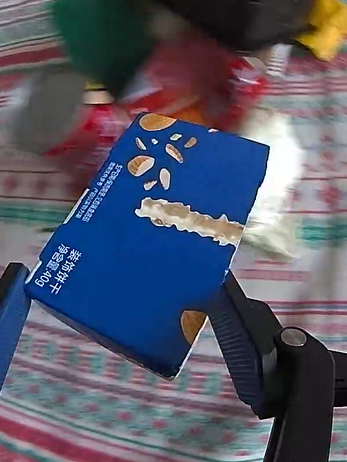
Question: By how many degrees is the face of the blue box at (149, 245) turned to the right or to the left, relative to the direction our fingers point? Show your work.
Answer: Normal (right, down, forward): (0.00, -0.35, -0.94)
Fingers: (-0.15, -0.40, 0.91)
Result: 11 degrees left.

